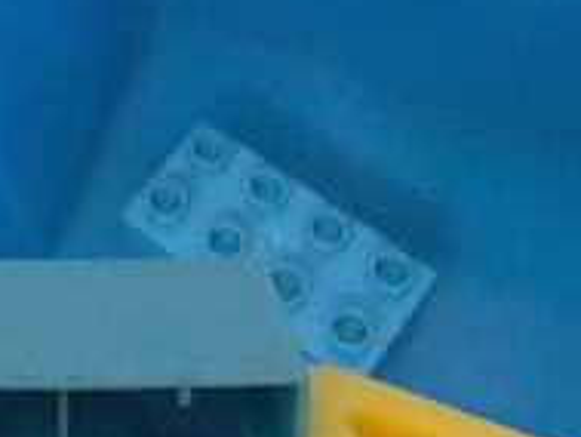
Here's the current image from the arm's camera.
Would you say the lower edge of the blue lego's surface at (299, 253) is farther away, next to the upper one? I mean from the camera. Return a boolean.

False

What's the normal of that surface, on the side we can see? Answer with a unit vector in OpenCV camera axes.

[0.03, -0.39, -0.92]

